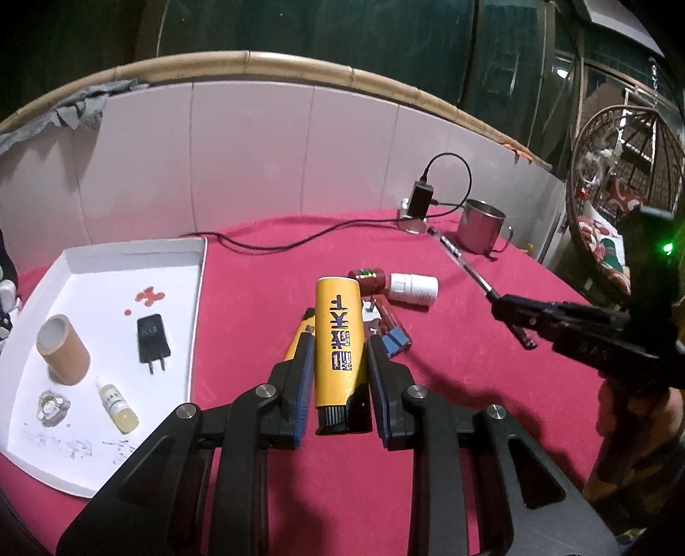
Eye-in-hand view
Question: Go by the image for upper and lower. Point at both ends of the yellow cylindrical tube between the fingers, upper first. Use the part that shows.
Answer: x=337, y=277 and x=344, y=433

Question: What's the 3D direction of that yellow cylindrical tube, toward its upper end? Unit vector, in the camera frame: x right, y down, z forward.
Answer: [-0.05, -0.82, 0.57]

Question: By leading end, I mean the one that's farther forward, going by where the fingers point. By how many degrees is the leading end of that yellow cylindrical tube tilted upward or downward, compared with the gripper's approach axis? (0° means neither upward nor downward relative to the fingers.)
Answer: upward by 40°

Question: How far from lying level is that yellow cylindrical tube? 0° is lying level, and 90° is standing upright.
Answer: 19°

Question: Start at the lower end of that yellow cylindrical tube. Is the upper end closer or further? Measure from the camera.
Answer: further

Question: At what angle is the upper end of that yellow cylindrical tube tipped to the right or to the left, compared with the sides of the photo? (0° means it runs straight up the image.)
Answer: to the left by 3°

